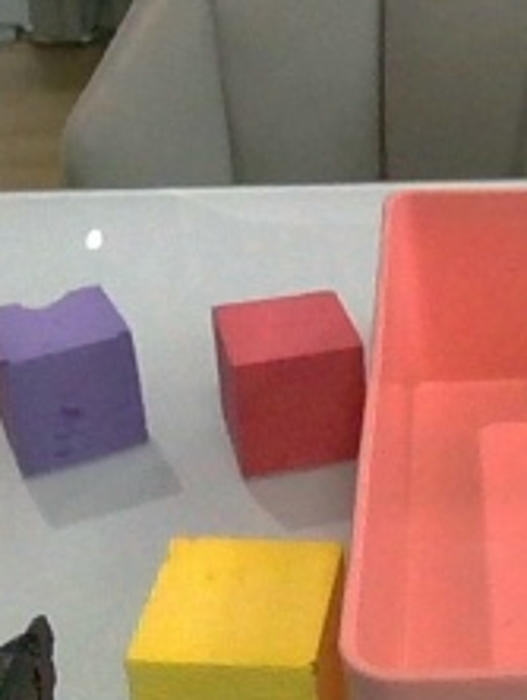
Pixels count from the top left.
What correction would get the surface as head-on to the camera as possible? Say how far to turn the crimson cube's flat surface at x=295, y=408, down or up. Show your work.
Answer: Normal (right, down, forward): x=0.15, y=0.51, z=-0.85
Result: Turn it up by 34 degrees.
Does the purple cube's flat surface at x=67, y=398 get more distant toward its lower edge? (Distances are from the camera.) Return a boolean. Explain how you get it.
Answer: Normal (right, down, forward): x=0.36, y=0.49, z=-0.79
Result: True
